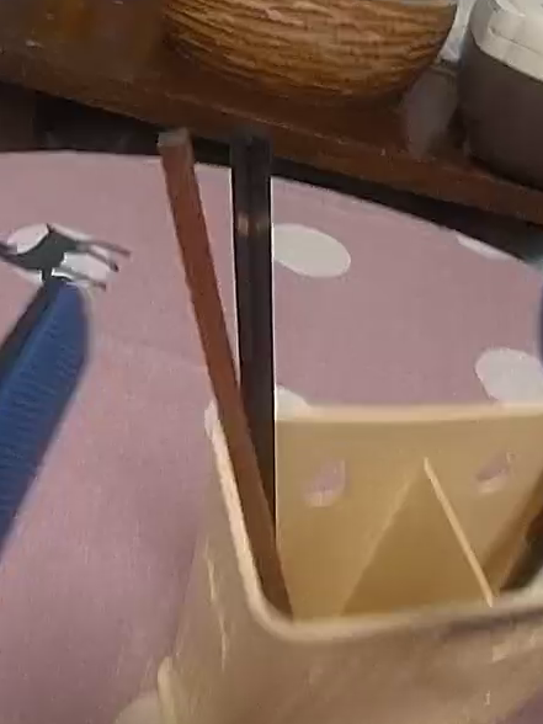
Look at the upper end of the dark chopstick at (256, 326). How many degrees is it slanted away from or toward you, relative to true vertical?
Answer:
3 deg away.
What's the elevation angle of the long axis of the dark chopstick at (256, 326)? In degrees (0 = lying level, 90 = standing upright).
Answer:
73 deg.
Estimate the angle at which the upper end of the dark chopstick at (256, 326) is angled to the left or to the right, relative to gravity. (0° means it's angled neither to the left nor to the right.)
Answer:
16 deg left.
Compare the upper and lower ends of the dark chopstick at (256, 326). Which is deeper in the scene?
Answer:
Lower.
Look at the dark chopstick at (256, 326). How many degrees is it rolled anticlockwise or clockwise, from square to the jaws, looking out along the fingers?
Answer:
1 deg anticlockwise.
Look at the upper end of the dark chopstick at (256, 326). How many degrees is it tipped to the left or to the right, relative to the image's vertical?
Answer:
3 deg left.
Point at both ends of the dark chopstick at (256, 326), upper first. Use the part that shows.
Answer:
(248, 132) and (268, 519)
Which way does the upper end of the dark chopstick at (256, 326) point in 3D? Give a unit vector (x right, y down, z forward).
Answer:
[-0.03, -0.82, -0.58]
